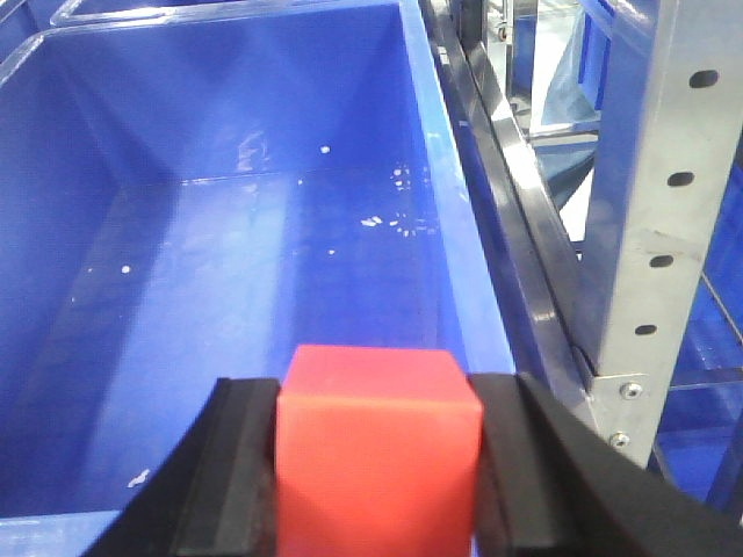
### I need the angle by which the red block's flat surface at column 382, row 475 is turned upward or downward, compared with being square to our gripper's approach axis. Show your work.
Normal (right, down, forward): [0.02, 0.18, -0.98]
Fingers: [-0.01, -0.39, 0.92]
Result: Up by 12 degrees.

